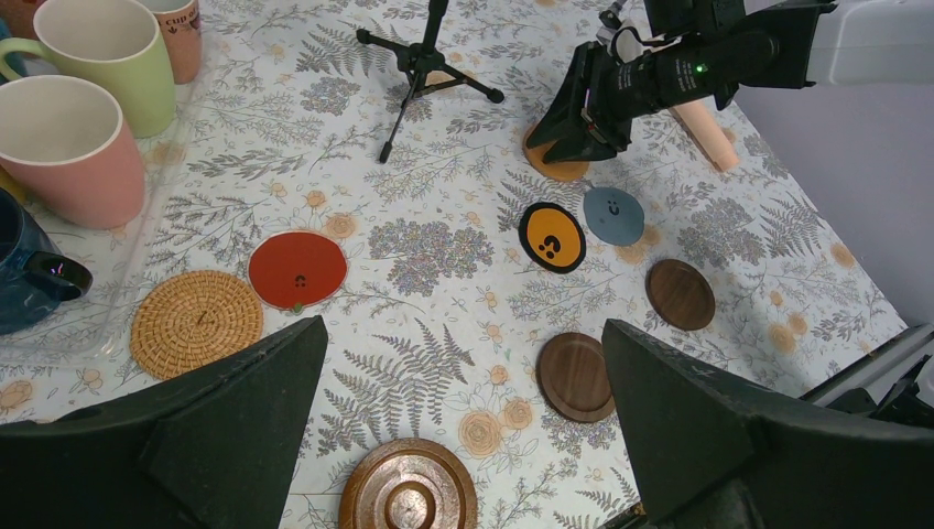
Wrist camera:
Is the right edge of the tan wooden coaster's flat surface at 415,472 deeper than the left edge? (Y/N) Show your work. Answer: Normal (right, down, forward): (0.29, -0.42, -0.86)
Result: Y
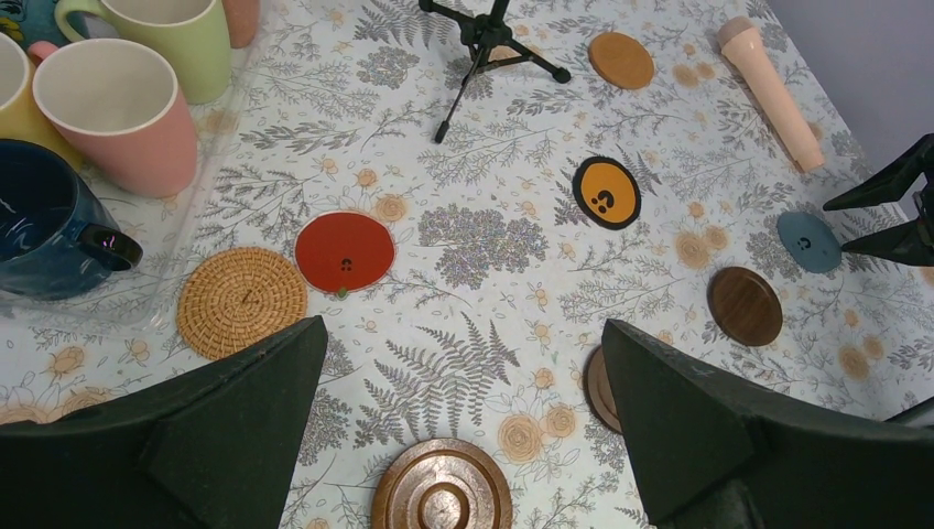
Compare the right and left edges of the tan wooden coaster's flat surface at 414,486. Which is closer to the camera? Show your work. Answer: Normal (right, down, forward): (0.35, -0.25, -0.90)
Result: left
